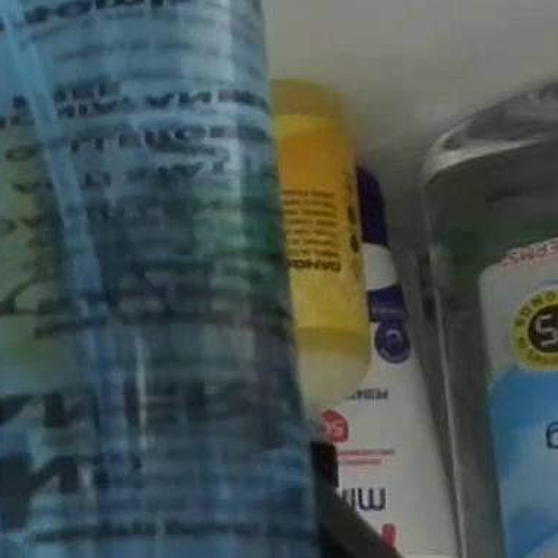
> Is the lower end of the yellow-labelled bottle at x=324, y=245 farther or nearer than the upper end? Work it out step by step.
Ends: lower x=338, y=410; upper x=309, y=75
Axis, upper to lower (right, down, forward): x=0.08, y=0.95, z=-0.32
Result: Nearer.
